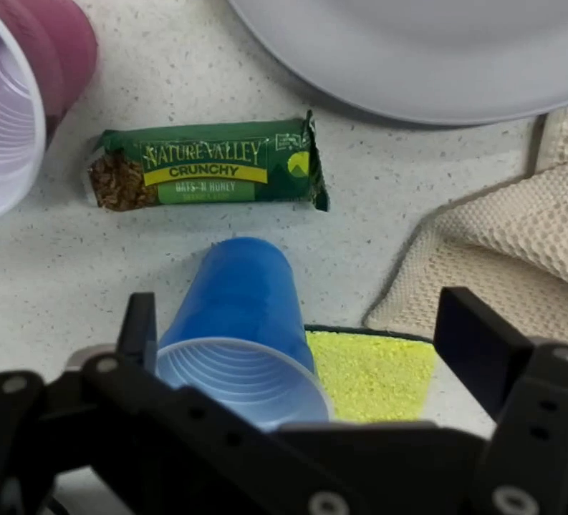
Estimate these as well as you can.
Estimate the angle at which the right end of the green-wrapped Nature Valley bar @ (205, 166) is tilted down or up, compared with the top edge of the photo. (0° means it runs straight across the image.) 3° up
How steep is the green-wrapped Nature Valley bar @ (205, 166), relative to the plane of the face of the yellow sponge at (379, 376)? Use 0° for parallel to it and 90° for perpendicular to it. 1°
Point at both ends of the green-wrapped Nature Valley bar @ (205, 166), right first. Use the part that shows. (329, 160) and (83, 172)
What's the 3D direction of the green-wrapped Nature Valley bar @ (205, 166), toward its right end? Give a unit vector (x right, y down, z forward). x=1.00, y=-0.03, z=0.05
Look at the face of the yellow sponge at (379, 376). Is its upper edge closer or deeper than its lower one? closer
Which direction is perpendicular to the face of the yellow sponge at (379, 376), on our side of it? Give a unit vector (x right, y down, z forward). x=0.04, y=0.49, z=-0.87
